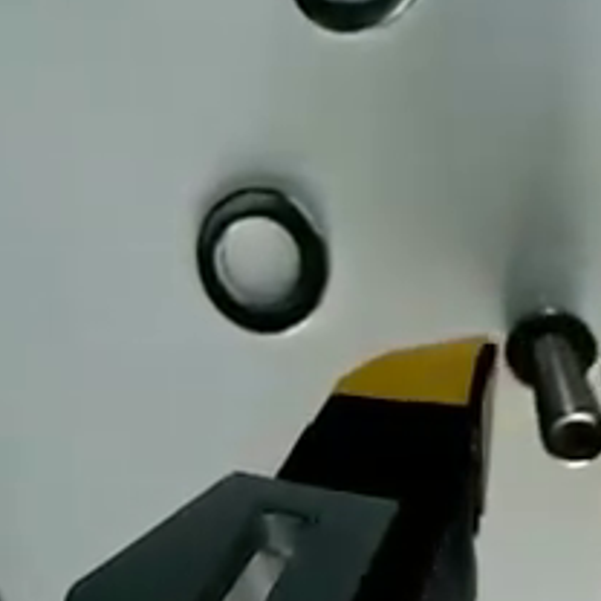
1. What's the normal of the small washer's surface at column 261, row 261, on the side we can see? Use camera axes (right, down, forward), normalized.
x=-0.33, y=0.15, z=-0.93
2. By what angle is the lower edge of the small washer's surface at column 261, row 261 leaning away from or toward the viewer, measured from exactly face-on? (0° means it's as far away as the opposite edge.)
5 deg away from the viewer.
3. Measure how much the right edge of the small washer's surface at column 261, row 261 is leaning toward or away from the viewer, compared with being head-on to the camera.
23 deg toward the viewer.
